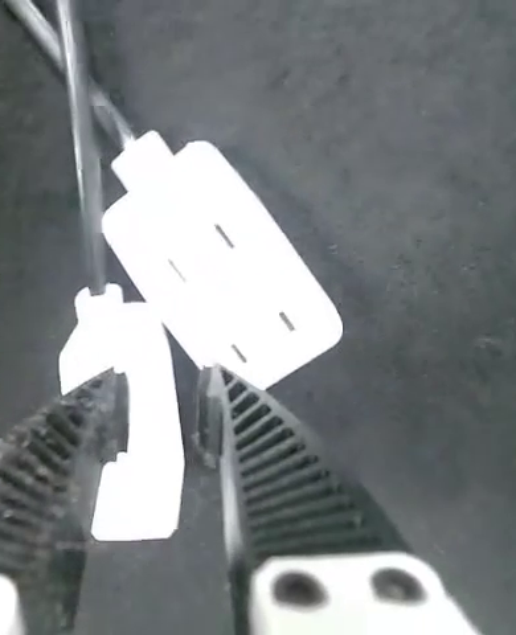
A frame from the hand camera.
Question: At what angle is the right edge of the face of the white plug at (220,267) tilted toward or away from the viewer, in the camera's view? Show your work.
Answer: Normal (right, down, forward): x=0.05, y=0.37, z=-0.93
Result: 0 degrees.

